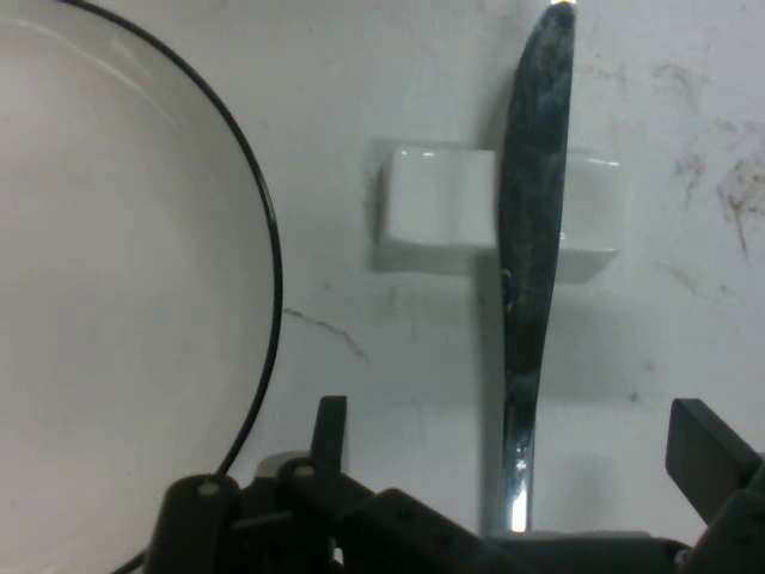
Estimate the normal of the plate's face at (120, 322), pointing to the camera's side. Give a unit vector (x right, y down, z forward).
[0.01, -0.10, -1.00]
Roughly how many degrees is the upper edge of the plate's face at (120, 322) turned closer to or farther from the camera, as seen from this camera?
3° farther from the camera.
